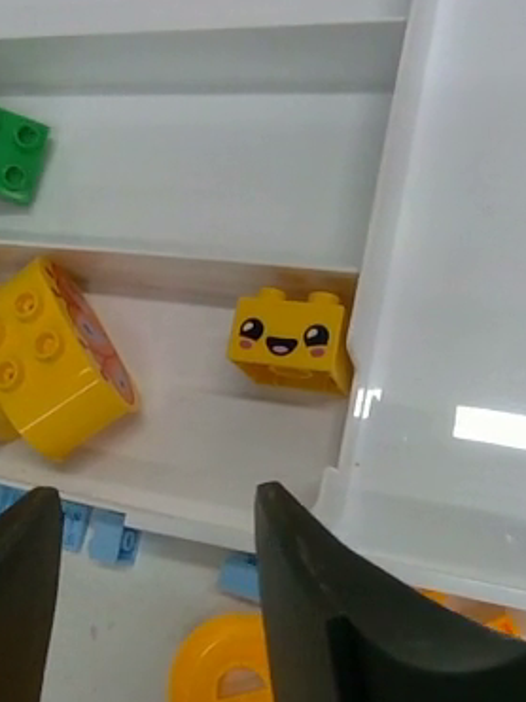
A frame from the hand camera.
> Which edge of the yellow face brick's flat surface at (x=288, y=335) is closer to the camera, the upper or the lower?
Lower
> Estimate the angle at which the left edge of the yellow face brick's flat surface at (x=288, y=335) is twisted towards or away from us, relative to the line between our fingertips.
Away by 19 deg
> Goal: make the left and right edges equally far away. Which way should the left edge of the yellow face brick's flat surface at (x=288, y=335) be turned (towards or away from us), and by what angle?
Turn it towards us by 12 deg
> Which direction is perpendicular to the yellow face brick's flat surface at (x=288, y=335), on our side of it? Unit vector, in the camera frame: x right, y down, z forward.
x=-0.24, y=-0.27, z=-0.93
